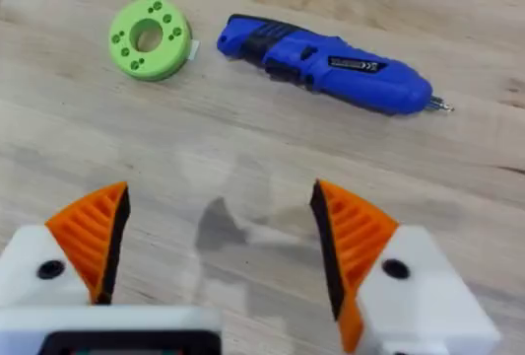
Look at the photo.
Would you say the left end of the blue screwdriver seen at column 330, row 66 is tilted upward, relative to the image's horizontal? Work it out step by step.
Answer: Ends: left column 222, row 25; right column 451, row 111
Result: Yes
